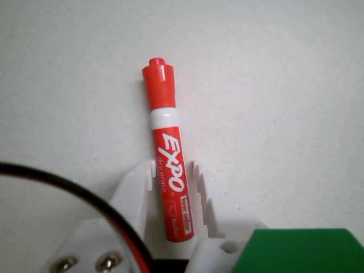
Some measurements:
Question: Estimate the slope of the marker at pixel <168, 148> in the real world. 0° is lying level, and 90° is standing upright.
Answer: 0 degrees

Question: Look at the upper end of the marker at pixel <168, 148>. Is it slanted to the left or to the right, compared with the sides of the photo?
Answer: Left

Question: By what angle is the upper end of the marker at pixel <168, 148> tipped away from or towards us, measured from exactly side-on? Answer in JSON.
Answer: {"direction": "towards", "degrees": 5}

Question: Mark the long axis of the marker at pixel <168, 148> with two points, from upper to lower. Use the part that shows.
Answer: <153, 58> and <182, 241>

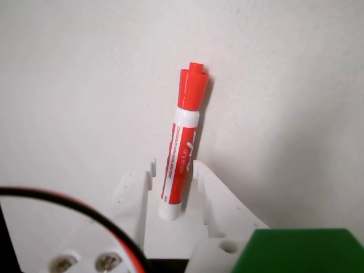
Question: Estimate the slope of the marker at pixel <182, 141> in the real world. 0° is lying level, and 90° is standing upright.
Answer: 0 degrees

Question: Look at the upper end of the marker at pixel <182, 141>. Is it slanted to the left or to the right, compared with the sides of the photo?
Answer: Right

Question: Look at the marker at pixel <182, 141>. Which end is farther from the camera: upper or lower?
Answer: Lower

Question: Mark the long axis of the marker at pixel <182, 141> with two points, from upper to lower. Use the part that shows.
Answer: <198, 63> and <167, 219>

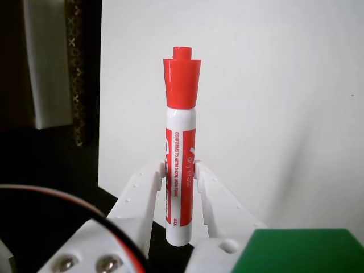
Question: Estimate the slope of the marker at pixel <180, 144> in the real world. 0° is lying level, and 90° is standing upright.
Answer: 3 degrees

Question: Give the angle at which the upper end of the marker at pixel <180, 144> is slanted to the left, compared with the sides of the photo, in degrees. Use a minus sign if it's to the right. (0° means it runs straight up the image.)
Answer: -1

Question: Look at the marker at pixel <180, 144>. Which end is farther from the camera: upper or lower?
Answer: Lower

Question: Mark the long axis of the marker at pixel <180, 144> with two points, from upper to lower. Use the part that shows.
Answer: <182, 46> and <179, 245>

